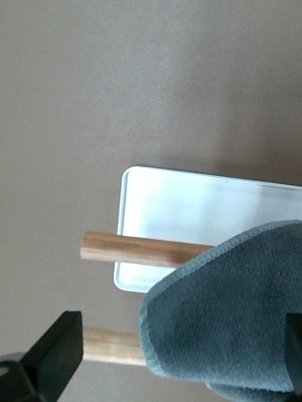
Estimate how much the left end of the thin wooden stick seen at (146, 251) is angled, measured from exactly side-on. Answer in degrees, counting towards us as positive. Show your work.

Ends: left (81, 245); right (209, 256)
Axis, right to left (right, down, forward): x=-0.99, y=-0.09, z=0.15
Result: -9

